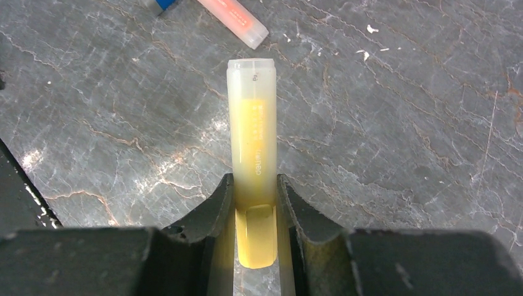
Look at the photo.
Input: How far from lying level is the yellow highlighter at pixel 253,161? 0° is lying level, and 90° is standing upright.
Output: 20 degrees
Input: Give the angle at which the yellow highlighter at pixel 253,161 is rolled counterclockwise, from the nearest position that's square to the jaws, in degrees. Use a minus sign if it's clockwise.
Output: 3
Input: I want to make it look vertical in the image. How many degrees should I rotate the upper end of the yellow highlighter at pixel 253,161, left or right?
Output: Turn it 3 degrees right
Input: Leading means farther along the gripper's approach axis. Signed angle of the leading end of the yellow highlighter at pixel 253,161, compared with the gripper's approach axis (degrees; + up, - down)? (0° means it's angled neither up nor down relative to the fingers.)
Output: 57
